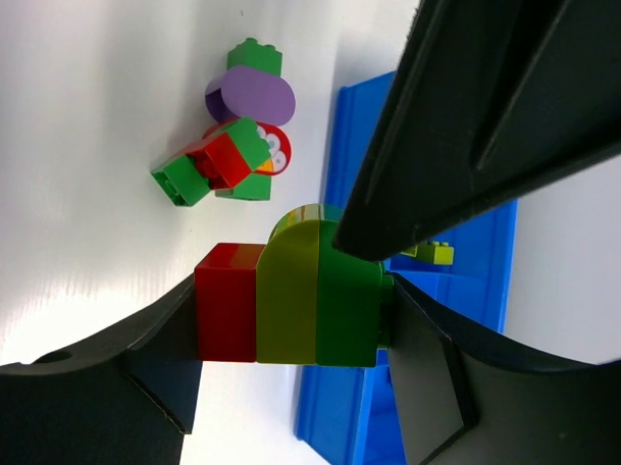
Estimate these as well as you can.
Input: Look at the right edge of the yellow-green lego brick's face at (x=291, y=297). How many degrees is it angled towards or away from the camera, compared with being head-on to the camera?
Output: 5 degrees towards the camera
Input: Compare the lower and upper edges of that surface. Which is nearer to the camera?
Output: The upper edge
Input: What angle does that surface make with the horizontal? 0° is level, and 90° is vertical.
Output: 39 degrees
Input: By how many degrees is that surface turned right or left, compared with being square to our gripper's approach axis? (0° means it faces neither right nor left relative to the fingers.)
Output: 5 degrees left
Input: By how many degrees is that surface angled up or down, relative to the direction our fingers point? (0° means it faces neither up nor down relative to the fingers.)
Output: 38 degrees up
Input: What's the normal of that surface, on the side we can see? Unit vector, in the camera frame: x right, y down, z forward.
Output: x=-0.04, y=0.21, z=-0.98
